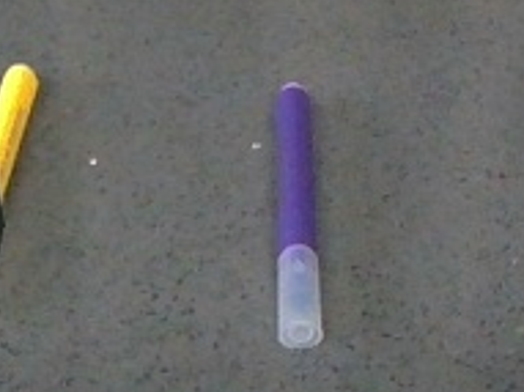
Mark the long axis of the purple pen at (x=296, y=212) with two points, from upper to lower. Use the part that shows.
(x=292, y=83) and (x=299, y=347)

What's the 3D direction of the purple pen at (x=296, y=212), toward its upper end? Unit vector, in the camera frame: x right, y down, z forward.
[0.00, -0.66, 0.75]

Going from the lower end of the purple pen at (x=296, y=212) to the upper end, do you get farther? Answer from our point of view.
yes

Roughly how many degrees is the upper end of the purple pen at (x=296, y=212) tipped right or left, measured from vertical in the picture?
2° left

